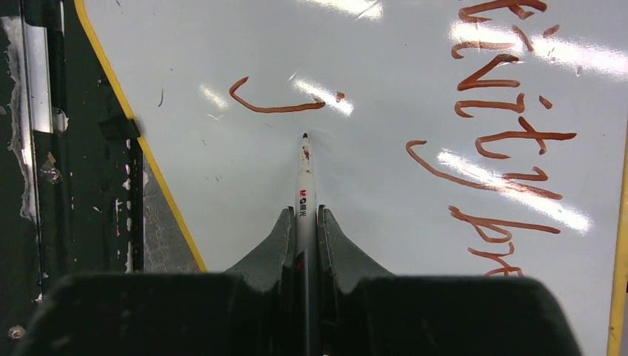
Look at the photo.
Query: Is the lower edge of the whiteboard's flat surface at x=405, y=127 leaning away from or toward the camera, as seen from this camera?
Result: Away from the camera.
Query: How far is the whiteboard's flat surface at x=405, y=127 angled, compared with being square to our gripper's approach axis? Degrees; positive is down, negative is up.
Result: -25
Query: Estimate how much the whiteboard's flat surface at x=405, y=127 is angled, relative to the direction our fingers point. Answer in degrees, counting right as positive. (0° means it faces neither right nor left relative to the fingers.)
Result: -17
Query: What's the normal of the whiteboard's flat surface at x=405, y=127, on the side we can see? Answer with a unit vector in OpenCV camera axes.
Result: x=-0.27, y=0.42, z=-0.87
